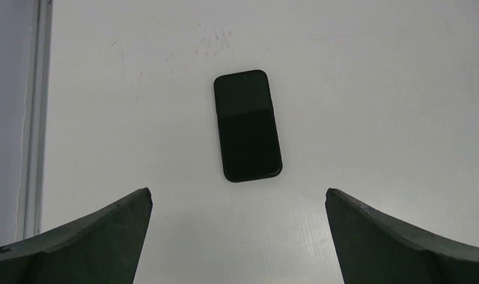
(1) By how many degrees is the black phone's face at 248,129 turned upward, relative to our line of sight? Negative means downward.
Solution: 19
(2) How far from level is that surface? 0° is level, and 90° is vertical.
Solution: 1°
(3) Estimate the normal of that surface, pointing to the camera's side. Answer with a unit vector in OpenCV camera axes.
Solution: x=-0.08, y=-0.29, z=-0.95
